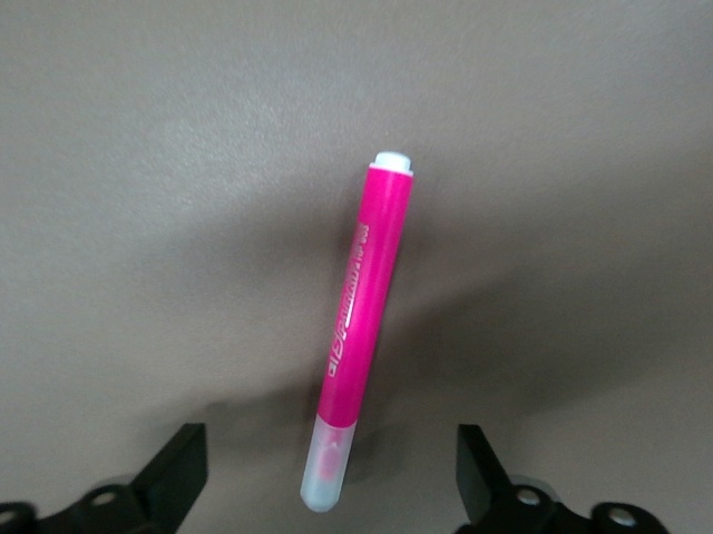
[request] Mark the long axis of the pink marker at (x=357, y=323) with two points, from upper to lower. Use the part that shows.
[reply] (x=395, y=152) and (x=315, y=511)
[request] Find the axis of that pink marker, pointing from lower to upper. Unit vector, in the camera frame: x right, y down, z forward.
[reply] [0.20, -0.95, -0.24]
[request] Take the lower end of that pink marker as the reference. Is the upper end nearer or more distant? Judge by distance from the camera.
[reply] nearer
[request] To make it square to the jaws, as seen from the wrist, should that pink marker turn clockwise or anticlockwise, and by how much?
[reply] turn it 13 degrees anticlockwise
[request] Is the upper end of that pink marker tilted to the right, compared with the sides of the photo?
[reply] yes
